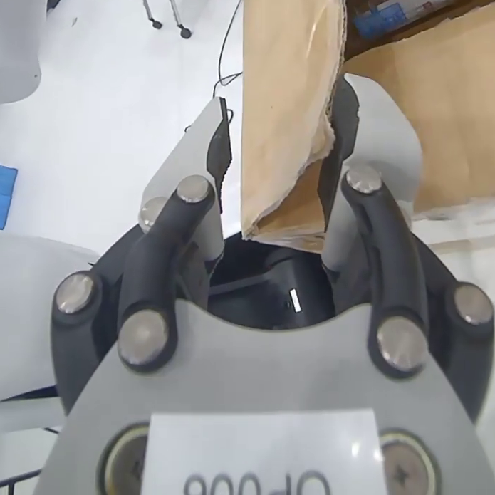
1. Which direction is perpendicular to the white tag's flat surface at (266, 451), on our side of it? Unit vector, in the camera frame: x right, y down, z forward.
[-0.09, -0.41, -0.91]
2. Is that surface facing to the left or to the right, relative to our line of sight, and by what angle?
to the left by 2 deg
